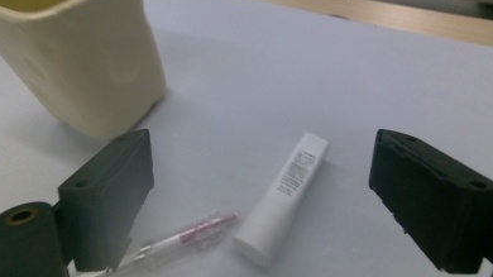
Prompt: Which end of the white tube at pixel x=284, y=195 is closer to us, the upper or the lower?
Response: Lower

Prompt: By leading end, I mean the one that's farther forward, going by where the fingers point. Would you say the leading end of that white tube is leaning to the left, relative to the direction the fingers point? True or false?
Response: False

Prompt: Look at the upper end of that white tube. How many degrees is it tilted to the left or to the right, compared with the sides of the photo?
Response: Right by 30°

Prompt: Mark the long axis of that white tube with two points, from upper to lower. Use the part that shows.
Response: x=318, y=136 and x=247, y=256

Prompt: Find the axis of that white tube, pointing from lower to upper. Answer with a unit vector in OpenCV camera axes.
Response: (0.53, -0.66, 0.53)

